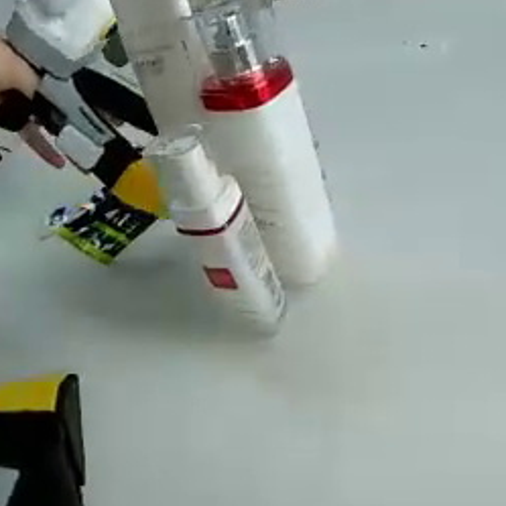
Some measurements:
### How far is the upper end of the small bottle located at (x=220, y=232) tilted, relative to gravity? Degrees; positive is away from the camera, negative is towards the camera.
5

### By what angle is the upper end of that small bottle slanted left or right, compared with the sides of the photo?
left by 28 degrees

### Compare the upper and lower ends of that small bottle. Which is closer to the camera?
upper

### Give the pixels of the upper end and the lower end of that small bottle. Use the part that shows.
(x=170, y=131) and (x=274, y=331)

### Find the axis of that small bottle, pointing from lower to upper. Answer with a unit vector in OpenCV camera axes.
[-0.36, -0.73, -0.57]

